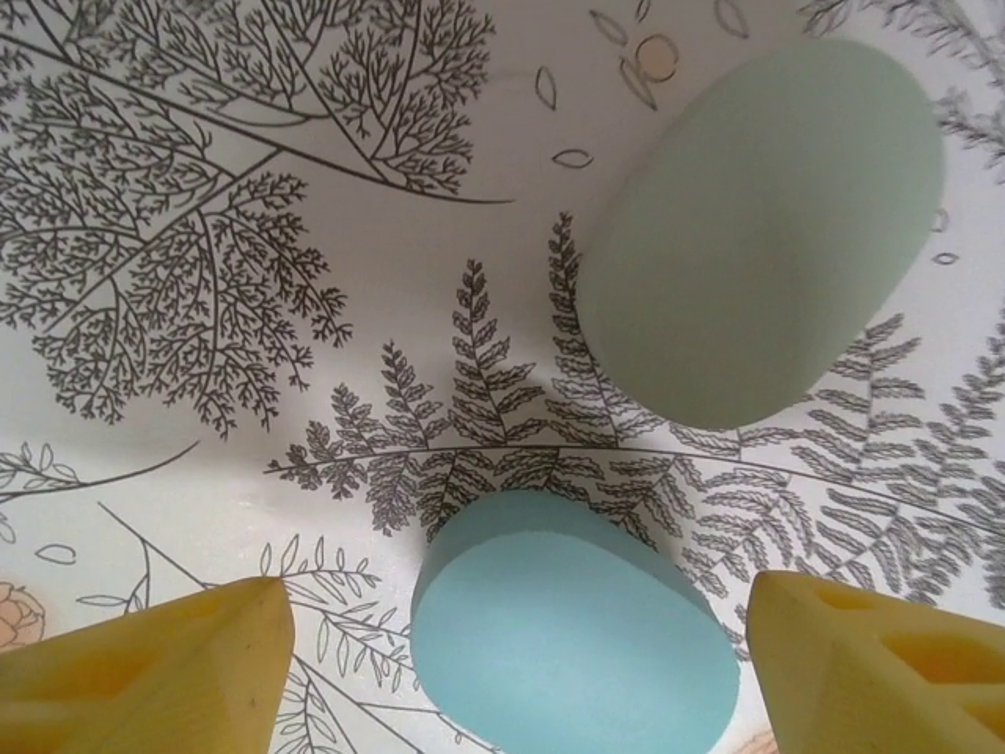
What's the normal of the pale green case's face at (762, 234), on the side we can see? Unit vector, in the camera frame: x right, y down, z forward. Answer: [0.04, 0.22, -0.98]
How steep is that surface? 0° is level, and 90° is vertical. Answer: 1 deg
